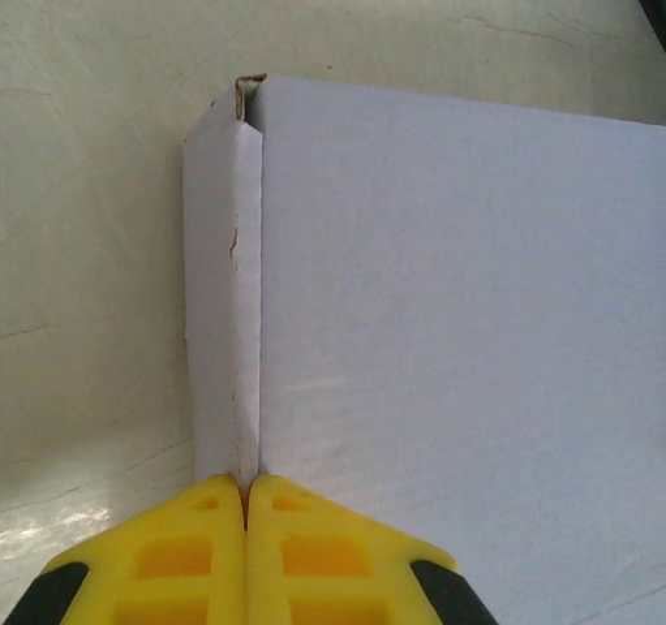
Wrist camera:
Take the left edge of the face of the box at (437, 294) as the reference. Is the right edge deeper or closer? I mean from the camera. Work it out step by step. Normal (right, down, forward): (0.58, 0.14, -0.80)
Result: Deeper
